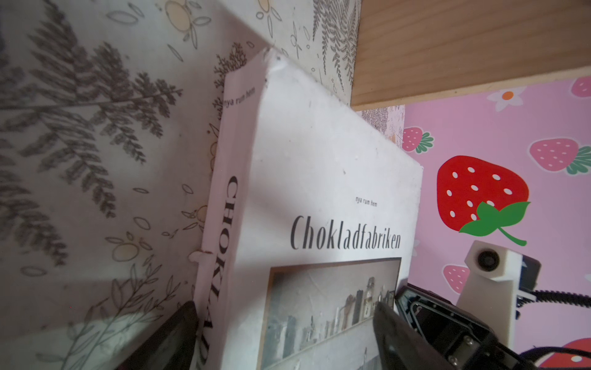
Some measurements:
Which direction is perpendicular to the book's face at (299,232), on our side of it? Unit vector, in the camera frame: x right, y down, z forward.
(0.68, 0.07, -0.73)
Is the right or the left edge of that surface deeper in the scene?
the right edge
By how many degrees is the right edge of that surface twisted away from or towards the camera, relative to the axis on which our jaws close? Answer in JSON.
{"direction": "away", "degrees": 40}
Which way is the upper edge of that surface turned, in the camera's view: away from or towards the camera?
towards
